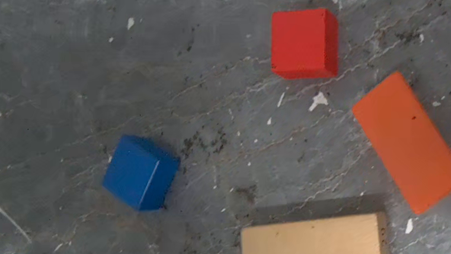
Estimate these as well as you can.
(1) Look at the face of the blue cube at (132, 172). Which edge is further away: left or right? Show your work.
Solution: Normal (right, down, forward): x=-0.63, y=-0.12, z=-0.76
Result: left
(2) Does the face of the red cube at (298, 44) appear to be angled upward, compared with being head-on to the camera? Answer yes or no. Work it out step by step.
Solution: Normal (right, down, forward): x=-0.63, y=-0.12, z=-0.77
Result: yes
